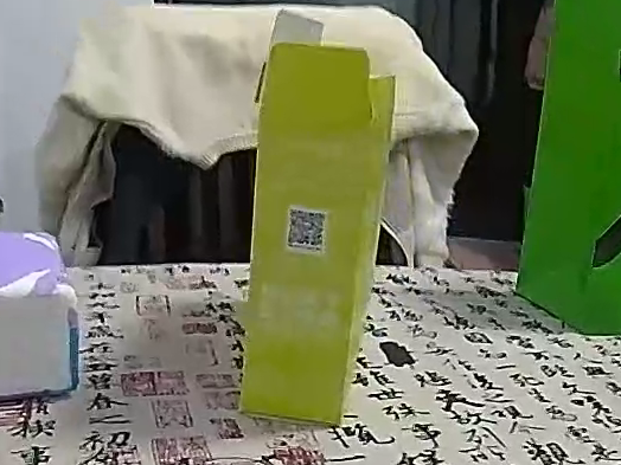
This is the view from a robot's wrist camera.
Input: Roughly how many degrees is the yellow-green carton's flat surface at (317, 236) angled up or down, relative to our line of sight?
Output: 12° down
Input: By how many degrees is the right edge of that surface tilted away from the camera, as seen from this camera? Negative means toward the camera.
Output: -7
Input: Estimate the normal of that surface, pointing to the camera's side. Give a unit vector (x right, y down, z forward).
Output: [-0.13, 0.20, -0.97]
